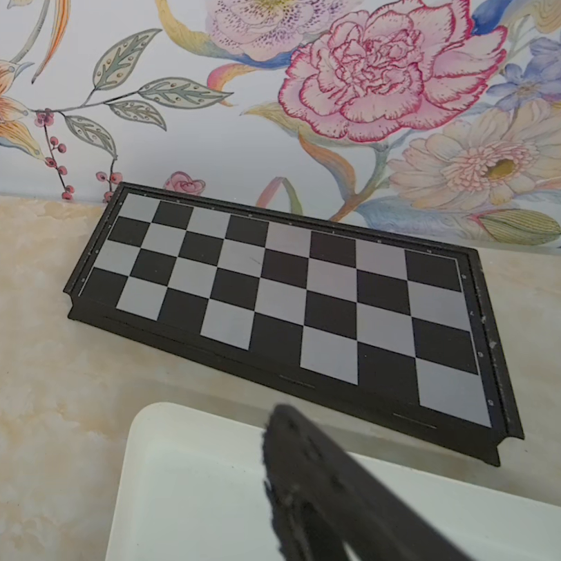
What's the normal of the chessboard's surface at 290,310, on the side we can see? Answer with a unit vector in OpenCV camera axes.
x=0.16, y=-0.66, z=-0.74
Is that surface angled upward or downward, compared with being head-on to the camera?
upward
